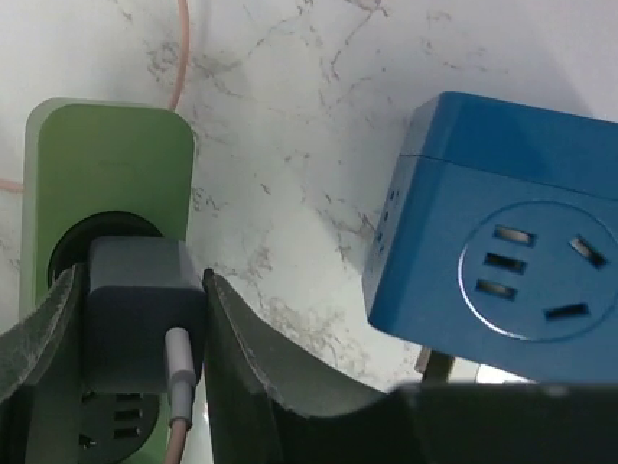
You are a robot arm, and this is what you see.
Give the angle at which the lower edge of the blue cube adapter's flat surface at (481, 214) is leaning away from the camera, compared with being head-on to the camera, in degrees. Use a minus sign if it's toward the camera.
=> 5
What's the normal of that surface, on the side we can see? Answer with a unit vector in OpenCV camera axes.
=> (-0.08, 0.12, -0.99)
